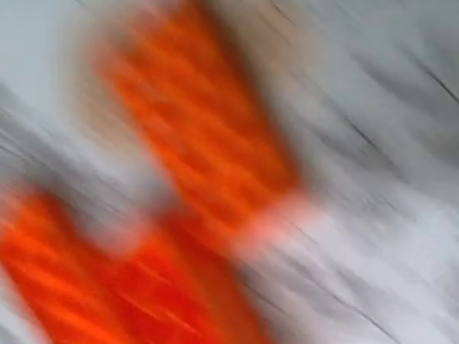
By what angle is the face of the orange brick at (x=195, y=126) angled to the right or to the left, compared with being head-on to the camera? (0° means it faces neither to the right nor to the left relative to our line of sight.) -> 29° left.
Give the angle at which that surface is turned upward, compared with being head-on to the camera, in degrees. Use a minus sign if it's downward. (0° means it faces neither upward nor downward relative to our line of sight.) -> -1
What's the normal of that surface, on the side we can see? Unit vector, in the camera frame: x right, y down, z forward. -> (-0.44, 0.06, -0.90)
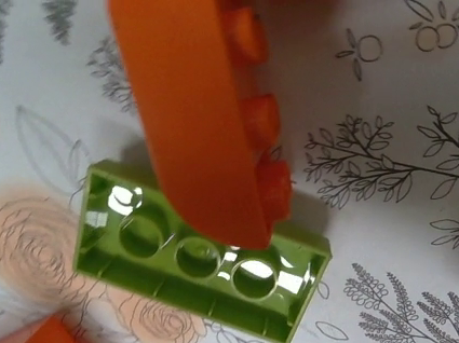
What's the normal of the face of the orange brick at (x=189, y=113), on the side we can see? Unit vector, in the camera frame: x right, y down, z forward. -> (-0.16, 0.23, -0.96)
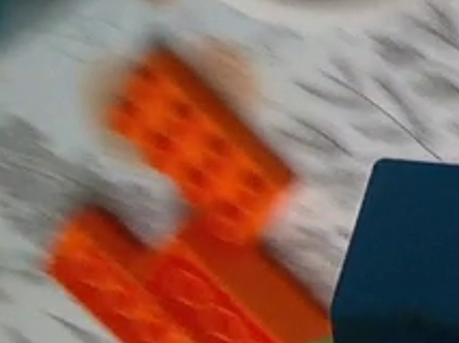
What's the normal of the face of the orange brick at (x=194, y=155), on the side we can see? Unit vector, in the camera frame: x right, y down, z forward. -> (-0.57, 0.38, -0.73)
